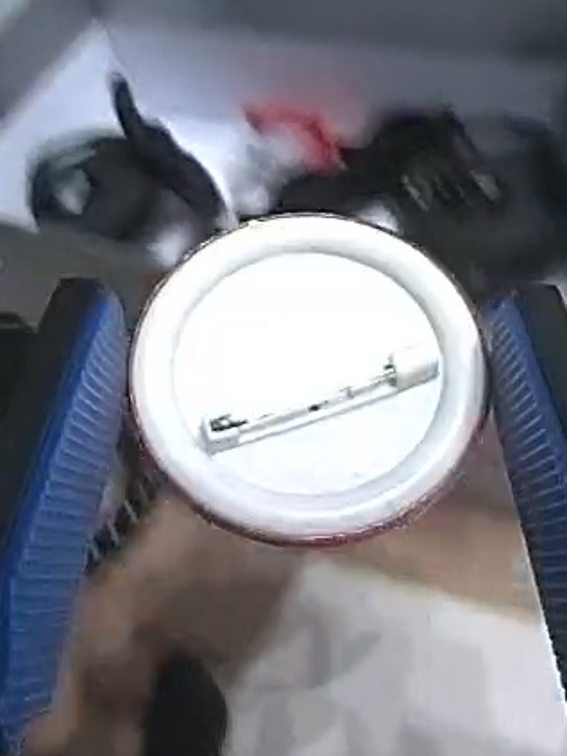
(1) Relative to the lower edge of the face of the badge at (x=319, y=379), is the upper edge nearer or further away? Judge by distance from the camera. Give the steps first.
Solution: Normal (right, down, forward): [-0.09, -0.31, -0.95]
Result: further away
